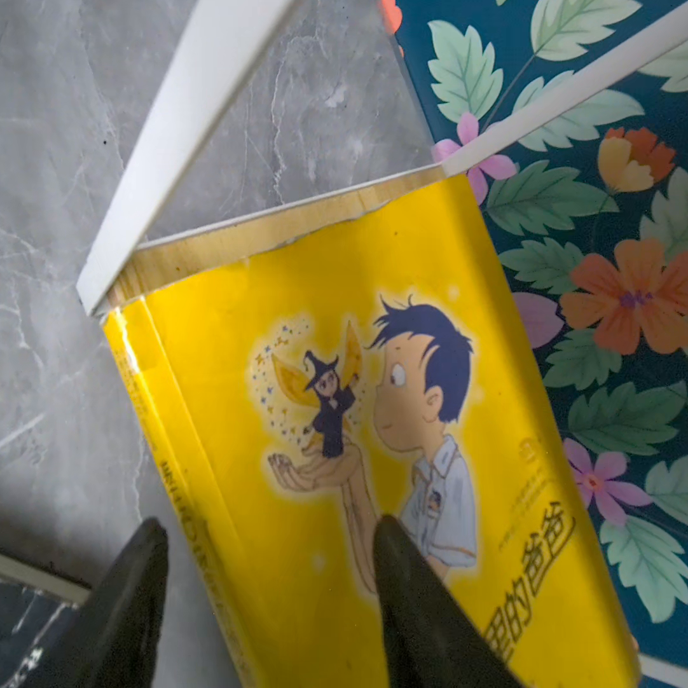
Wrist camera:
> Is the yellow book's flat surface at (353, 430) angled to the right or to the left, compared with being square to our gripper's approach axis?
right
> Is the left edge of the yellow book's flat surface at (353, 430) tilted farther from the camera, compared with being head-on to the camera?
no
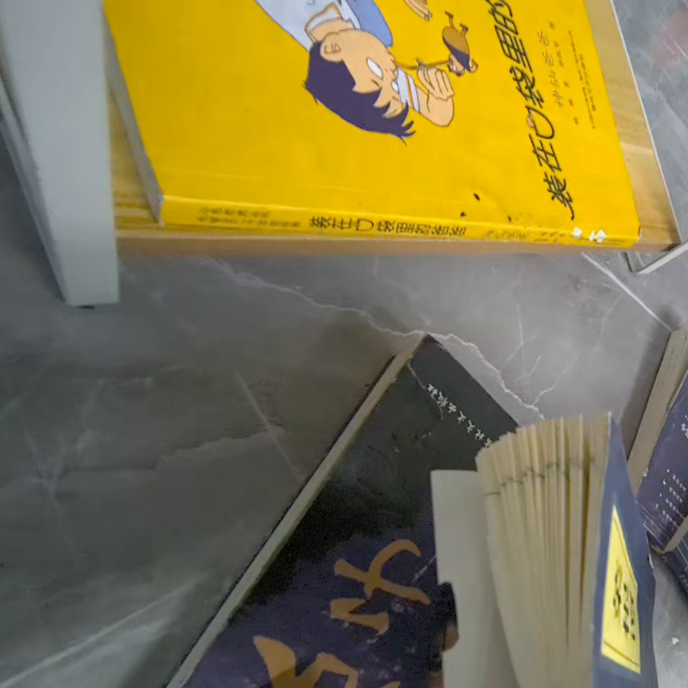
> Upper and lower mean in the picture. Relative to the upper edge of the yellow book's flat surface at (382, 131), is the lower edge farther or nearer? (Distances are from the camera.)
nearer
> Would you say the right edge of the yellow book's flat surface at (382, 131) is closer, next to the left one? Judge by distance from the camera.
no
